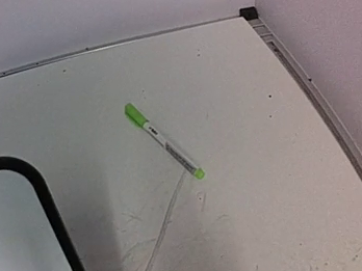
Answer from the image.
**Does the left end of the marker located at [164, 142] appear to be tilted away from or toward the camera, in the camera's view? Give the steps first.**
Ends: left [124, 106]; right [203, 177]
Axis, right to left (right, down, forward): [-0.65, -0.55, 0.53]
Result: away

